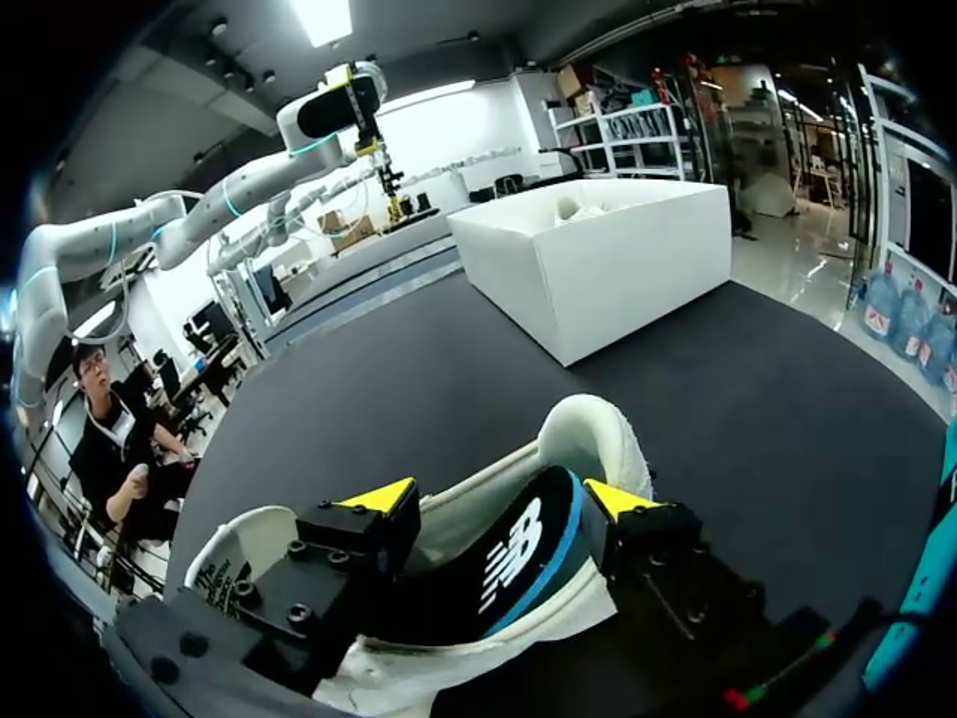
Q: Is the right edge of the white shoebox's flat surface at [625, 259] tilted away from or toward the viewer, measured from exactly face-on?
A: Away
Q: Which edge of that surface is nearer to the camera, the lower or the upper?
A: Upper
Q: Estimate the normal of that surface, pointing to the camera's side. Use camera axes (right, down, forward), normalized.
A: [0.30, 0.50, -0.82]
